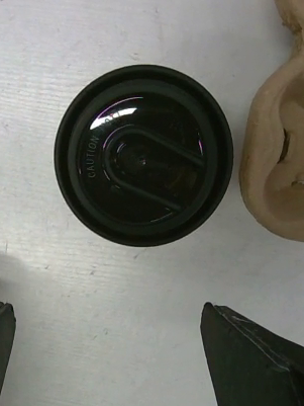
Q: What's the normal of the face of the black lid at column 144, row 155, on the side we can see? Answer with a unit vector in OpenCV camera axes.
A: (-0.01, 0.15, -0.99)
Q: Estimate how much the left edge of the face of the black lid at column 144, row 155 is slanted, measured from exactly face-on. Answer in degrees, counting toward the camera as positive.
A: -2
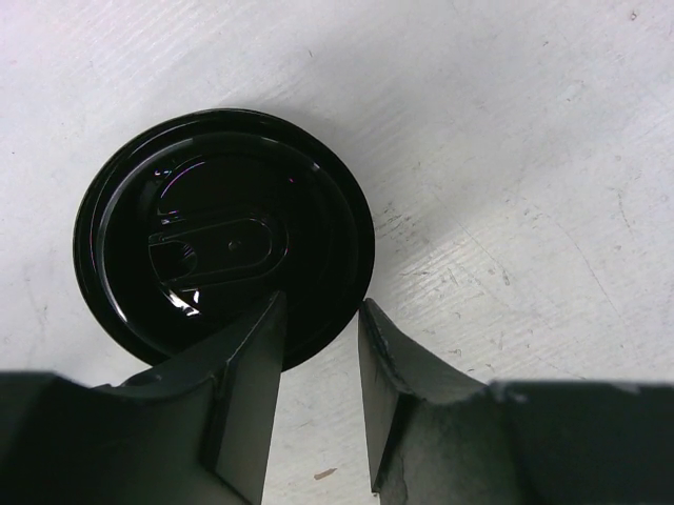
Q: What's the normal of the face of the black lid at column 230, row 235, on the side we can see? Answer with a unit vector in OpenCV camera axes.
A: (0.04, 0.16, -0.99)
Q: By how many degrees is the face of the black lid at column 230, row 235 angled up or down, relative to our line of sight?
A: 7 degrees down
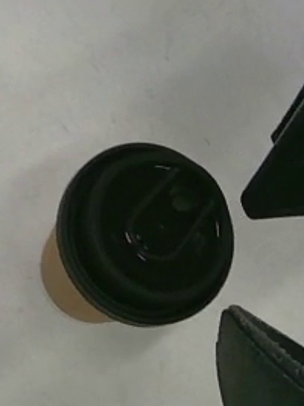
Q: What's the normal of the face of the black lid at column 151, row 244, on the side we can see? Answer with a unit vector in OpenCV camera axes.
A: (0.42, -0.21, -0.88)
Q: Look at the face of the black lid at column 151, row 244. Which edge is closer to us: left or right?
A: the left edge
